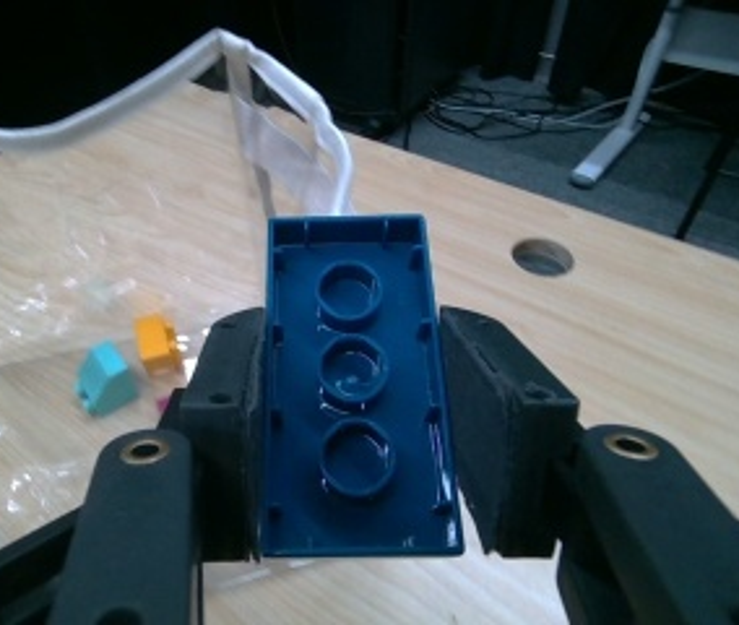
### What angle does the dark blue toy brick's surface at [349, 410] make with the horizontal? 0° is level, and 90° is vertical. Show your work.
Normal (right, down, forward): [0.05, -0.49, -0.87]
Up: [0.05, -0.70, -0.71]
Result: 16°.

